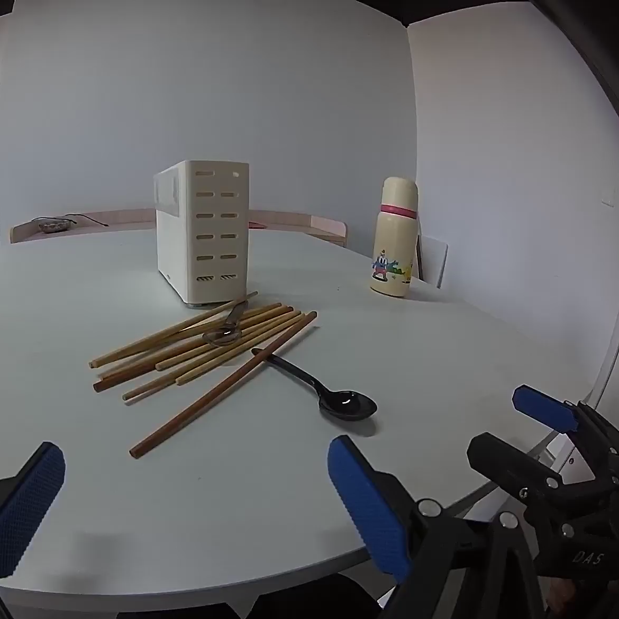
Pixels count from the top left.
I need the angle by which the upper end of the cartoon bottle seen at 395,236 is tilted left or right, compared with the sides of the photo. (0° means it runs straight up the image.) Right by 6 degrees.
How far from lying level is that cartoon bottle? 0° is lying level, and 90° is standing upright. 85 degrees.
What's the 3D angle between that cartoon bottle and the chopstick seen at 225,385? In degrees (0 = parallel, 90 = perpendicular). 83 degrees.
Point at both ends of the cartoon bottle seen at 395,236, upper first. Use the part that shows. 399,177 and 387,294
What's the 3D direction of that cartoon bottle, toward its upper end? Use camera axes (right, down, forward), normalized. [0.15, -0.96, -0.22]
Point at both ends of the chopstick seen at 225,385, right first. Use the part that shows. 315,311 and 132,456
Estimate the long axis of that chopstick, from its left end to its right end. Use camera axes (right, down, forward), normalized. [0.36, -0.29, 0.89]
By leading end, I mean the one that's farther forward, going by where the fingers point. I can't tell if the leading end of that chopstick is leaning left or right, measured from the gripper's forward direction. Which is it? Right.
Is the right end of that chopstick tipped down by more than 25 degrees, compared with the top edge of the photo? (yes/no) No.
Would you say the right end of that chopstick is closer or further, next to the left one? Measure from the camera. Further.
